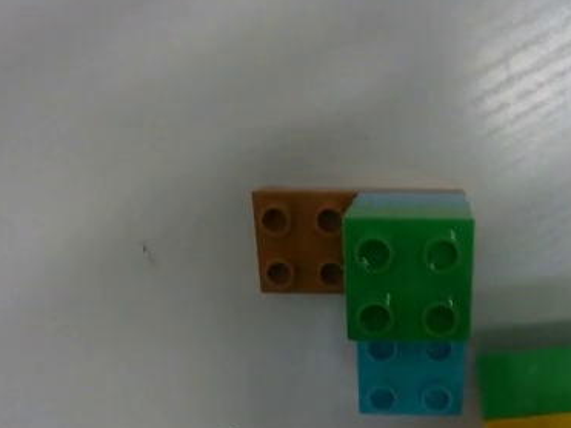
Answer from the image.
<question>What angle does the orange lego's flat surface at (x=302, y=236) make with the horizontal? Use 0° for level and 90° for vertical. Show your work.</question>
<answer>Normal (right, down, forward): x=-0.17, y=0.14, z=-0.98
Up: x=-0.21, y=0.18, z=-0.96
Result: 3°.</answer>
